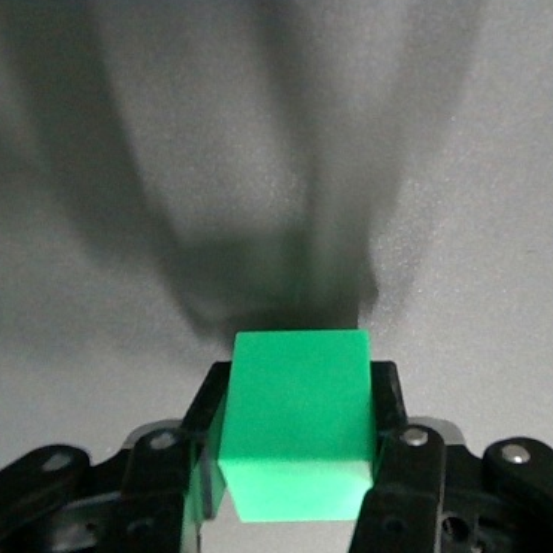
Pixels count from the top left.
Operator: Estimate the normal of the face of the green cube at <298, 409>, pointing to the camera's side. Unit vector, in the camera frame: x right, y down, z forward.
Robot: [-0.06, -0.64, -0.76]
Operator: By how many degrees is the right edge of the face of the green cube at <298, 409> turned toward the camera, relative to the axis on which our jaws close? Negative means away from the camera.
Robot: -2
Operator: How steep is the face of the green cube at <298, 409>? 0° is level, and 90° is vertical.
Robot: 88°
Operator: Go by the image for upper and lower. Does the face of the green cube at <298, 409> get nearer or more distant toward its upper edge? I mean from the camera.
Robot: more distant
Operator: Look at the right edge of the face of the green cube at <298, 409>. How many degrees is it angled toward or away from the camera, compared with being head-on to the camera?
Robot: toward by 3°
